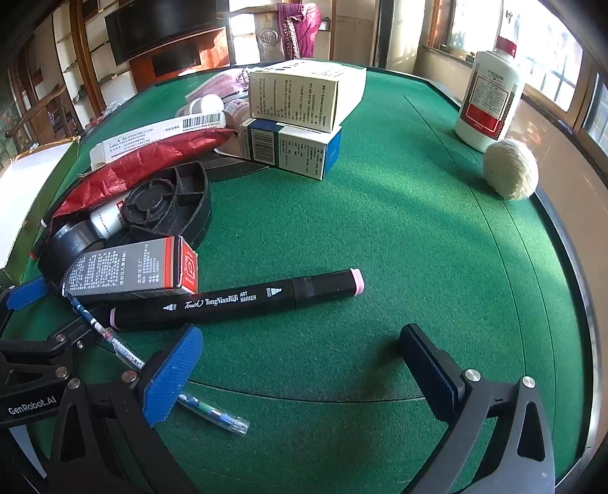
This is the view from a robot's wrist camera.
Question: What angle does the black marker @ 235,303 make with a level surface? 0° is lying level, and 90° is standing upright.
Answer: 1°

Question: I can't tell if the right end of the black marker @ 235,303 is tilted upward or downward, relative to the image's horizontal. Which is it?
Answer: up

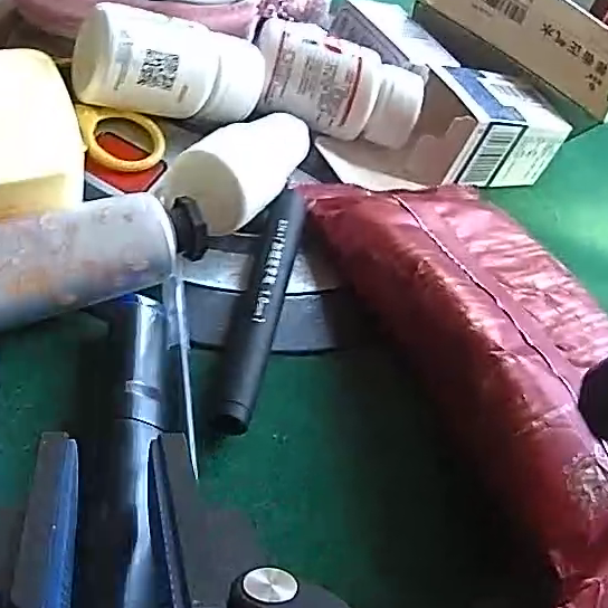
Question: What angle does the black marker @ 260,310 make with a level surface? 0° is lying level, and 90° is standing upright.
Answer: 4°

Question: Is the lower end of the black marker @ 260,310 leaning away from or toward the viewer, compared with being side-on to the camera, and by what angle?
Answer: toward by 38°

